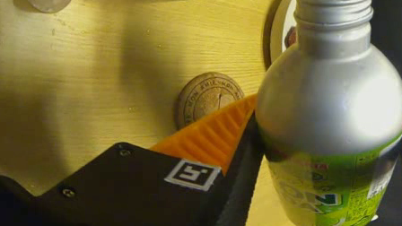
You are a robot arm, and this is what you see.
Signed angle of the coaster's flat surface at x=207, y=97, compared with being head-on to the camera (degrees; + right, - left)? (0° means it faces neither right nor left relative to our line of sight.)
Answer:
39
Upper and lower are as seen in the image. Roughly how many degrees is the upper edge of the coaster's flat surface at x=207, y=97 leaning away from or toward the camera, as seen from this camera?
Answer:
3° toward the camera
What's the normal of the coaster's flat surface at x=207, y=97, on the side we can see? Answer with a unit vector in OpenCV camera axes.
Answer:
[0.62, 0.08, -0.78]
